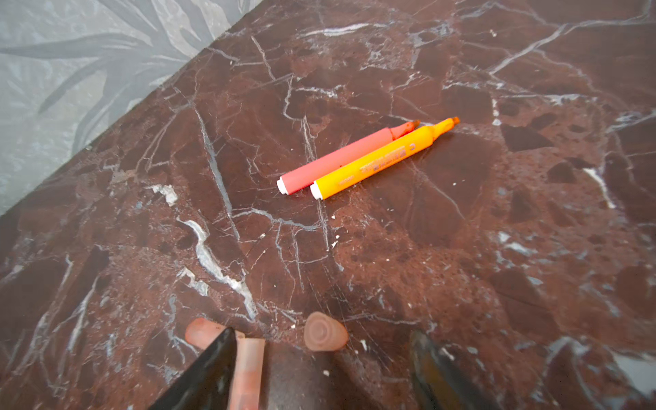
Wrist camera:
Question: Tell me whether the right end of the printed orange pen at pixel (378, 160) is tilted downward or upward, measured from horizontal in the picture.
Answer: Up.

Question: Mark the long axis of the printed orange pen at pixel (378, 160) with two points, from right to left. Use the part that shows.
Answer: (458, 118) and (312, 194)

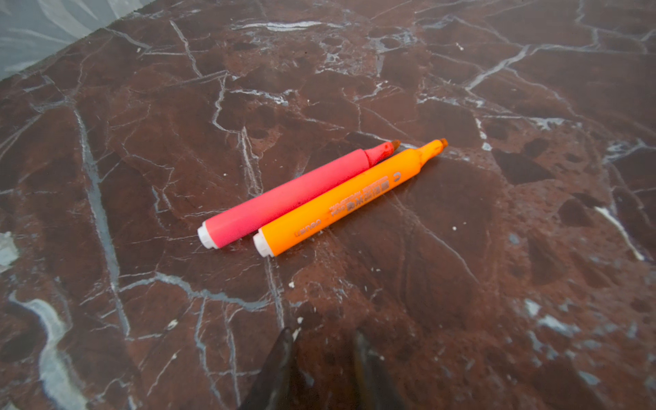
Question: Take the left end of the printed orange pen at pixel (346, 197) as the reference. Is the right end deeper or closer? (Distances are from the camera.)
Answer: Deeper.

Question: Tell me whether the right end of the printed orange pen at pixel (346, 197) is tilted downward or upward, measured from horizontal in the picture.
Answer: Up.

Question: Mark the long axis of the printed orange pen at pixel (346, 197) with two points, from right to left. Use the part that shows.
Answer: (446, 141) and (256, 247)

